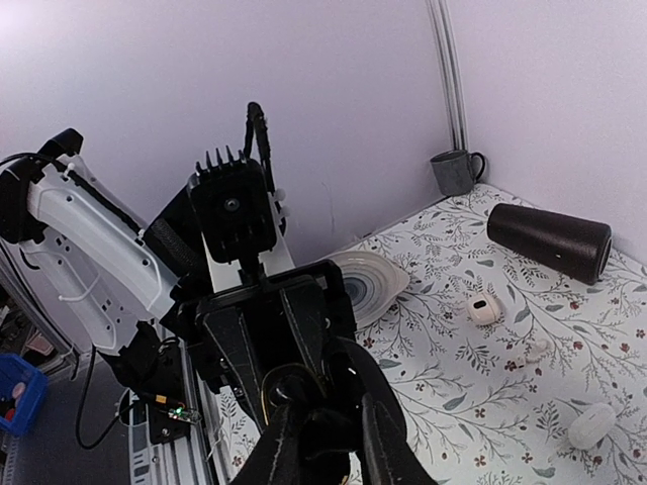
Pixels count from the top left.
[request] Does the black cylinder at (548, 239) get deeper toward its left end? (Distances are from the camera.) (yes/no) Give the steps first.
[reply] Ends: left (488, 218); right (607, 260)
Axis, right to left (right, down, forward): (-0.47, -0.30, 0.83)
Result: yes
